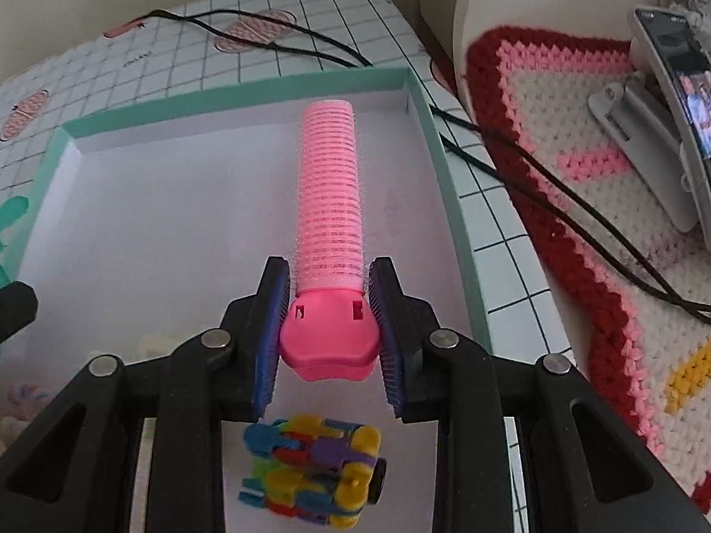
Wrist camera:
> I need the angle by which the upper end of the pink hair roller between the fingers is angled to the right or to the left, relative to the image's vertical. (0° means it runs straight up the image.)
1 degree to the left
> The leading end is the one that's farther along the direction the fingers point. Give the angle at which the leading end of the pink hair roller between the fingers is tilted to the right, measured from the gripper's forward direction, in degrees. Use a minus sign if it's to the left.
0
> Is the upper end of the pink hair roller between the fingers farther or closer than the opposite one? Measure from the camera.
Farther
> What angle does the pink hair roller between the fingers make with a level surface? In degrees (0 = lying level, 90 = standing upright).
0 degrees
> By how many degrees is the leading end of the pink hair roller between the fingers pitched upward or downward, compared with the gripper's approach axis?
36 degrees upward
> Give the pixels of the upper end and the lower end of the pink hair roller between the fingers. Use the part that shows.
(329, 101) and (332, 381)
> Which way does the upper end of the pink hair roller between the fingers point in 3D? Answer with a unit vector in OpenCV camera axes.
(-0.04, -0.91, 0.41)
